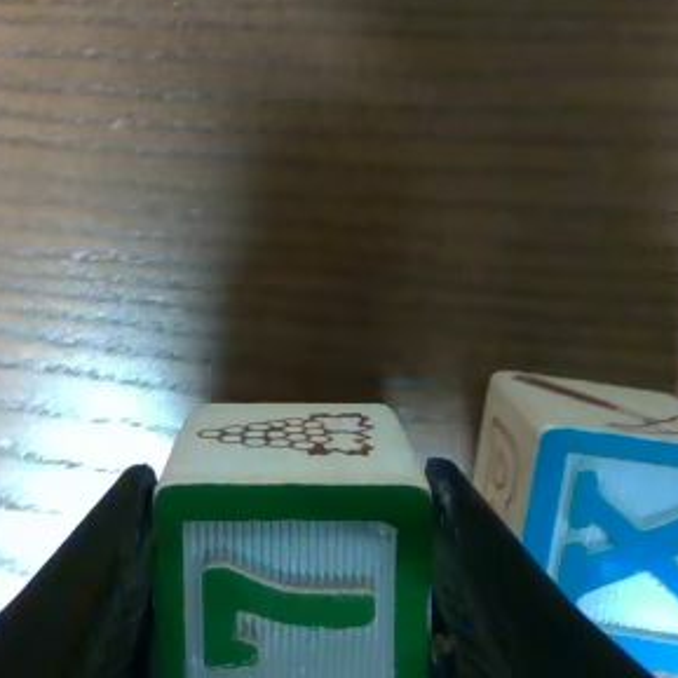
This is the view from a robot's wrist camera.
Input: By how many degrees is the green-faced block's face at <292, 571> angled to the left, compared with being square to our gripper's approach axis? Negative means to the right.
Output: 0
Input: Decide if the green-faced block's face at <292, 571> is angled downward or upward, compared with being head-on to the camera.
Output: Down.
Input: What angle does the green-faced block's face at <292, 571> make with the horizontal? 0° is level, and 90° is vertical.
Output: 4°.
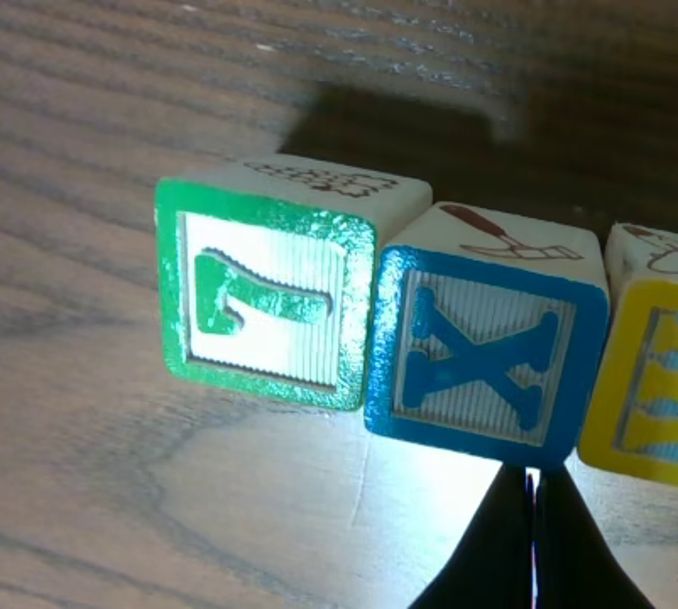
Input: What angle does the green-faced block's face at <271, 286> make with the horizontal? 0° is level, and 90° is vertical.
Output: 1°.
